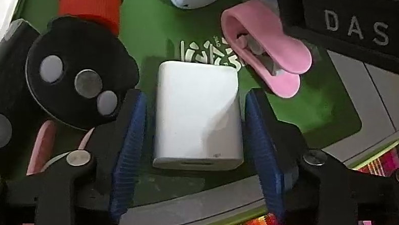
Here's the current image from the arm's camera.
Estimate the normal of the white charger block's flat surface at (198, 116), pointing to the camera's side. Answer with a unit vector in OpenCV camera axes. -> (0.21, -0.35, -0.91)
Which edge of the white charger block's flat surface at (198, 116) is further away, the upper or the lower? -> the upper edge
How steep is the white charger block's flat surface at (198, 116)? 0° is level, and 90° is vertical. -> 1°
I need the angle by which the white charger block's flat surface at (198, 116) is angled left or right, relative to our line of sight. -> 13° right
